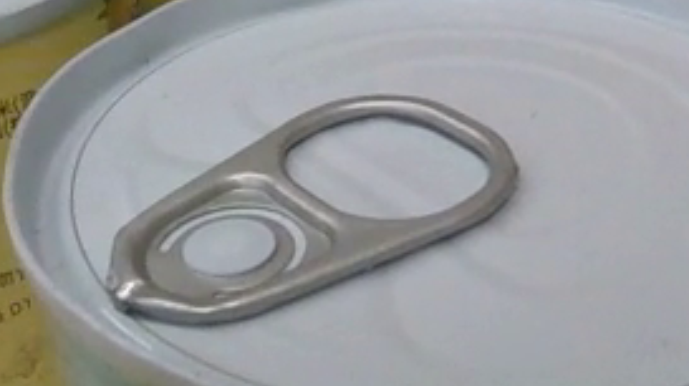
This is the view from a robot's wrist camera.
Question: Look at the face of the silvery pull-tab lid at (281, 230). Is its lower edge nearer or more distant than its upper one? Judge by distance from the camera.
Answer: Nearer

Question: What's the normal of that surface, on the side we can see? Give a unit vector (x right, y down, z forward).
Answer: x=-0.05, y=-0.83, z=-0.55

